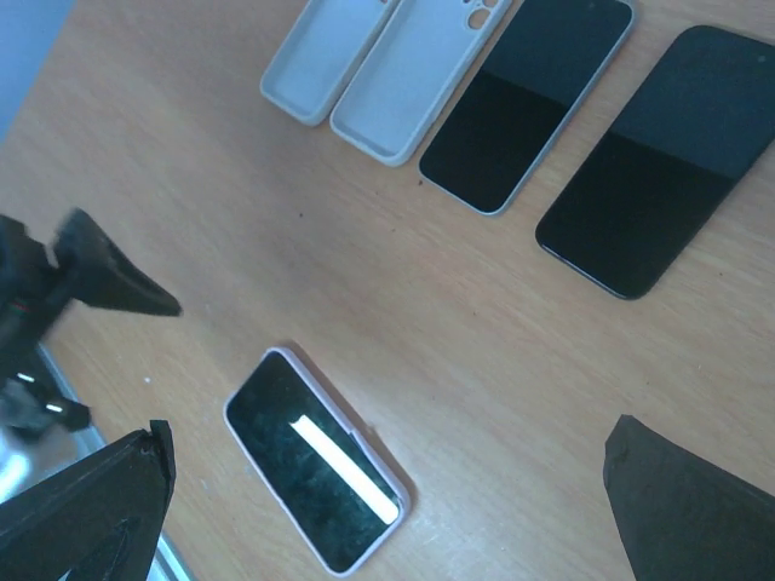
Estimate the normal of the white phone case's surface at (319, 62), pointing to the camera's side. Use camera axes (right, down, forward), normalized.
(-0.43, -0.16, -0.89)
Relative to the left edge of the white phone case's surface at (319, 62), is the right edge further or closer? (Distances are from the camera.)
closer
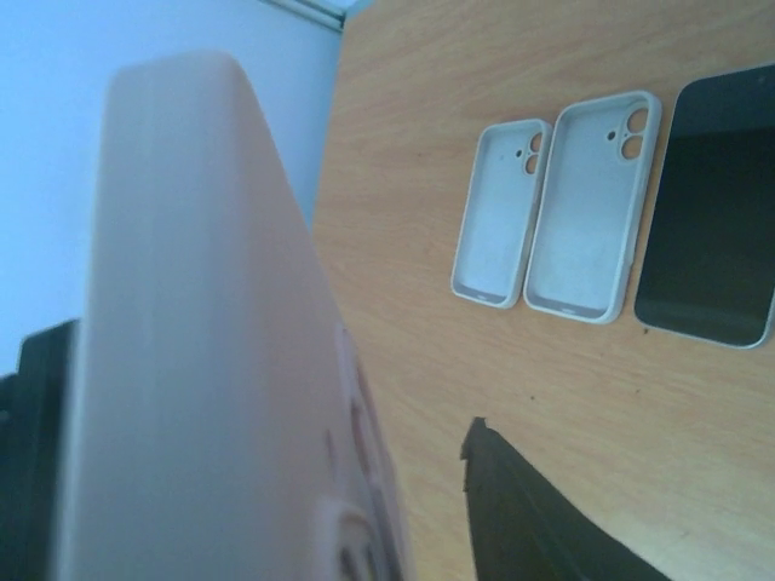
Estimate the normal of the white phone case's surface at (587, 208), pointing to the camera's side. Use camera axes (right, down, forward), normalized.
(-0.83, -0.11, -0.54)
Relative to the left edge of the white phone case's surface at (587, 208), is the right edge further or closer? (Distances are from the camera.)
closer
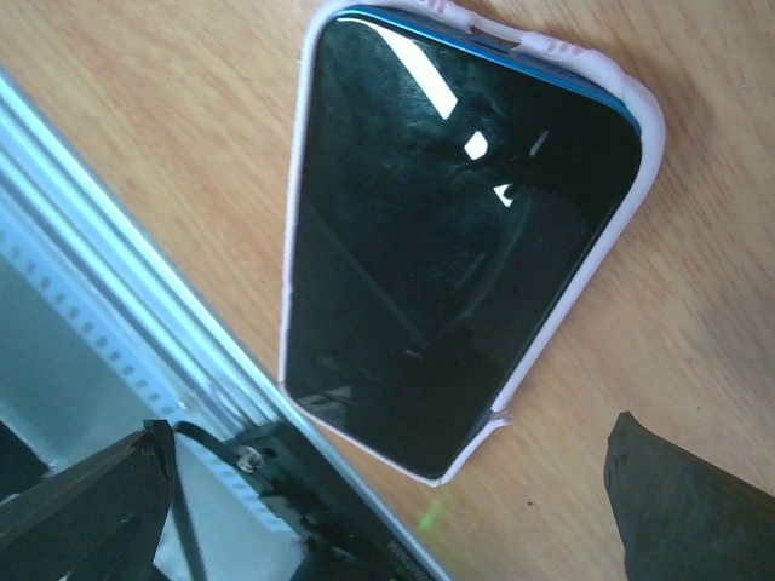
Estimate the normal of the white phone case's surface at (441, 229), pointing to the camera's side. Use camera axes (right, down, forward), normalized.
(-0.45, 0.56, -0.70)
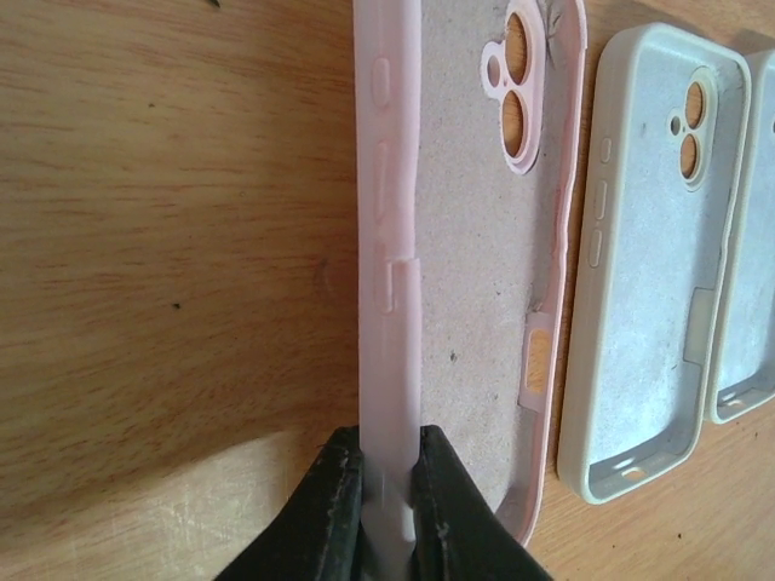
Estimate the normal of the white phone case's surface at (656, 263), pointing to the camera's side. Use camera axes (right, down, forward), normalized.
(0.53, 0.17, -0.83)
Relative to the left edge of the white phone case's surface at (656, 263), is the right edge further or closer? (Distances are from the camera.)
further
